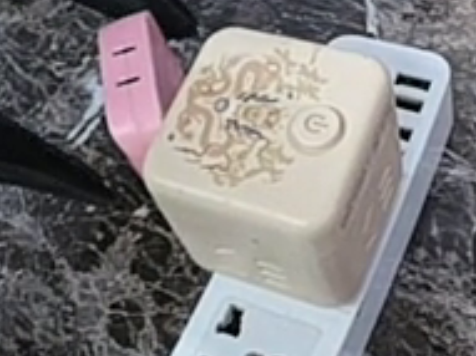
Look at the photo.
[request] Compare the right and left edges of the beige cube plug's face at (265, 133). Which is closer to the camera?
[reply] The right edge
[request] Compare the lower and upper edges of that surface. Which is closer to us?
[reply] The lower edge
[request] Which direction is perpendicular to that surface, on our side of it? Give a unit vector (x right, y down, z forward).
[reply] [-0.23, -0.47, -0.85]
